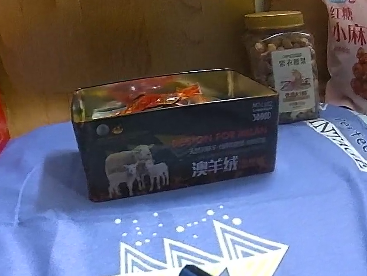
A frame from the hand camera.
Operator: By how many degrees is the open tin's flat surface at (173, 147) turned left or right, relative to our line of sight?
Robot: 16 degrees right.
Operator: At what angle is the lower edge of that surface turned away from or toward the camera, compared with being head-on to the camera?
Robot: 24 degrees away from the camera.
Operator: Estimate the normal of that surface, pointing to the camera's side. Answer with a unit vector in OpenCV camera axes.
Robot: (0.29, 0.37, -0.88)
